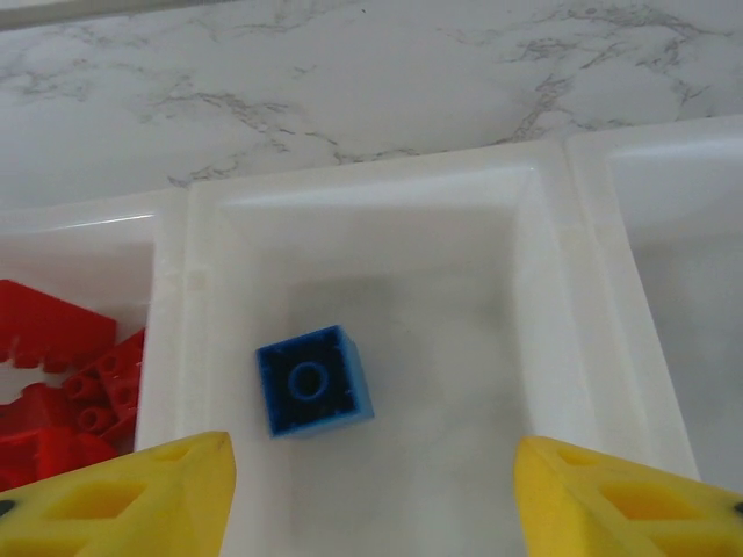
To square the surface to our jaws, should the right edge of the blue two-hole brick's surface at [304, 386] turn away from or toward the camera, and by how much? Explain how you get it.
Normal (right, down, forward): x=-0.09, y=-0.19, z=-0.98
Line between the fingertips: x=1.00, y=0.00, z=-0.01
Result: Turn it 4 degrees away from the camera
